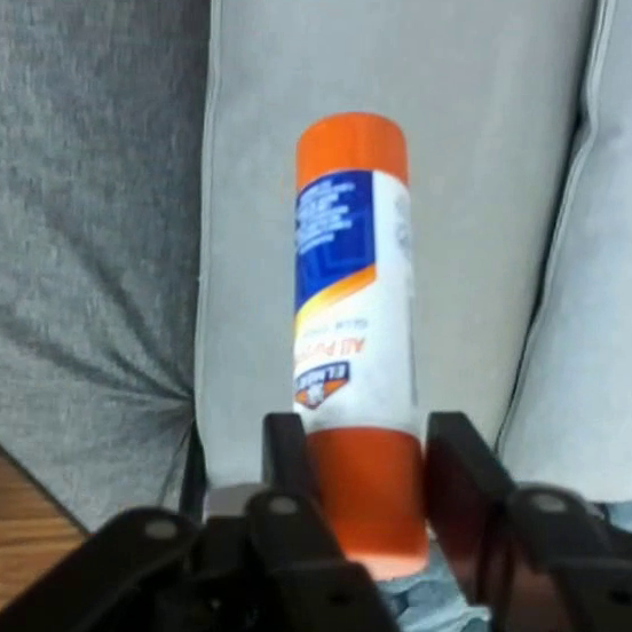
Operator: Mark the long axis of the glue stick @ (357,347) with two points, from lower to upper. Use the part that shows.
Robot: (373,578) and (340,113)
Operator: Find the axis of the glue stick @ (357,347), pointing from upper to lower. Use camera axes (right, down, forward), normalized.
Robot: [0.05, 0.87, -0.48]
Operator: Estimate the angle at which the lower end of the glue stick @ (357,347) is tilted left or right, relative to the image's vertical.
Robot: right by 4 degrees
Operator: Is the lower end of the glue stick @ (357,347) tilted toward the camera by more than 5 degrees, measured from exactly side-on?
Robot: yes
